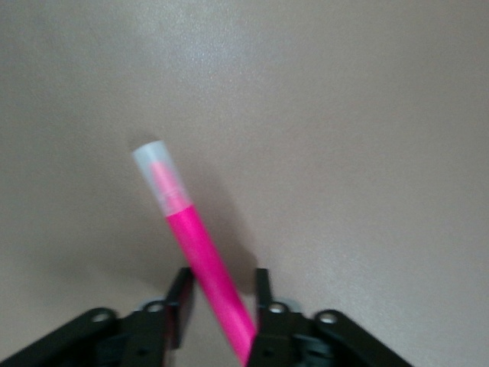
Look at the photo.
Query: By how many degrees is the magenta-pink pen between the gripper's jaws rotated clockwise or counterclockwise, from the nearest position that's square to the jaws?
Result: counterclockwise by 27 degrees
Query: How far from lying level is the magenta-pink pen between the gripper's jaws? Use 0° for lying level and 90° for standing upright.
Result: 7 degrees
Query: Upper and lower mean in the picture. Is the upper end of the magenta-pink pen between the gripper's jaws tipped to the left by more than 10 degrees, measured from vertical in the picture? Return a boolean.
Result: true
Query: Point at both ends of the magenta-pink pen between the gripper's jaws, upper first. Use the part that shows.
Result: x=144, y=144 and x=256, y=357
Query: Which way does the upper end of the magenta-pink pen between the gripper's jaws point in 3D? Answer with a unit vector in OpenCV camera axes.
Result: [-0.47, -0.88, 0.04]
